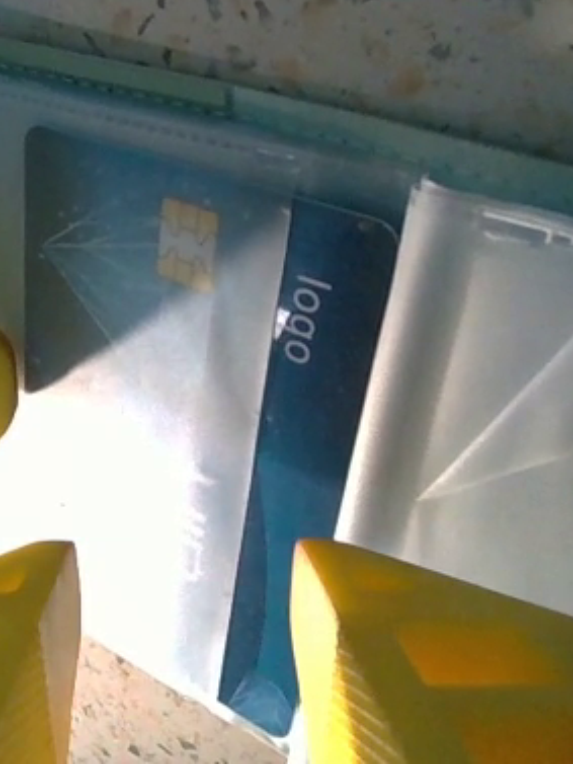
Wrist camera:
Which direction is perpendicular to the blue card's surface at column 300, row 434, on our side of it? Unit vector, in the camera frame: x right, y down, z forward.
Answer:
[-0.47, 0.38, -0.79]
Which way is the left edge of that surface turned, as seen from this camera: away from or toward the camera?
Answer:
Away
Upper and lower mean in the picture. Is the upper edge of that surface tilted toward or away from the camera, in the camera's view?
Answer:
Toward
